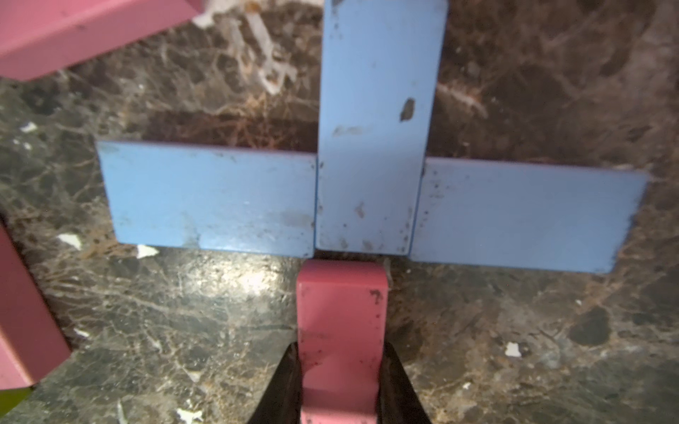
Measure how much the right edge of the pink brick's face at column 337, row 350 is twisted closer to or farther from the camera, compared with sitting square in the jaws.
closer to the camera by 2°
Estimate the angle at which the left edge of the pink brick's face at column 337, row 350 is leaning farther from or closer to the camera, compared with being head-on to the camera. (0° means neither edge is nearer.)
farther from the camera by 2°
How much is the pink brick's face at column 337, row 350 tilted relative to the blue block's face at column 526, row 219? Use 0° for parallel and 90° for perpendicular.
3°
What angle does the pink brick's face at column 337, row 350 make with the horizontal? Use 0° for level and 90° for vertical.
2°
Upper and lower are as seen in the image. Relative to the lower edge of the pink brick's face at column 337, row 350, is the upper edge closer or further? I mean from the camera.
closer
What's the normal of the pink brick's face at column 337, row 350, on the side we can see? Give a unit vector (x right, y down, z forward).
x=-0.02, y=0.23, z=-0.97
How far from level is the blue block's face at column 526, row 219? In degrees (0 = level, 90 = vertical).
1°
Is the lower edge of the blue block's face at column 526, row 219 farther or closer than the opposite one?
farther
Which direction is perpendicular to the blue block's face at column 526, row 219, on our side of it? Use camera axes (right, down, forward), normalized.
x=-0.01, y=0.28, z=-0.96
